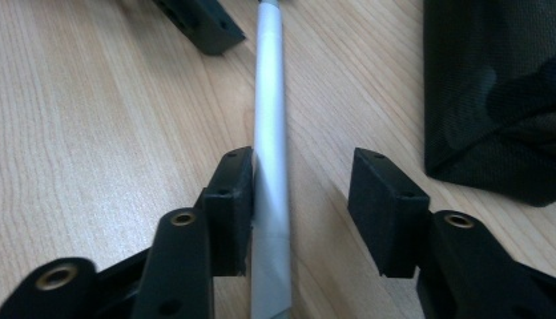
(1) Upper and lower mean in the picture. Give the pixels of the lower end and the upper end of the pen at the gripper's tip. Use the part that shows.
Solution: 272,318 and 269,0
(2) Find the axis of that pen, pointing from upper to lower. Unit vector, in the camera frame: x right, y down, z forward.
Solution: (0.02, 0.90, -0.43)
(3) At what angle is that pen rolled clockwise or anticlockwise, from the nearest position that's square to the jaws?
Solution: anticlockwise by 1 degree
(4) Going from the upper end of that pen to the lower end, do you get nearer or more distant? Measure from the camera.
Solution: nearer
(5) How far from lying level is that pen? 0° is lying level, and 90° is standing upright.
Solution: 0 degrees
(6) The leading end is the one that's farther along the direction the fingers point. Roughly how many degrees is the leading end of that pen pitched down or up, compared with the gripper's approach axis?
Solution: up by 47 degrees
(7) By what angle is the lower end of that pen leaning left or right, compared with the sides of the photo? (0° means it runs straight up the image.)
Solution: 0 degrees
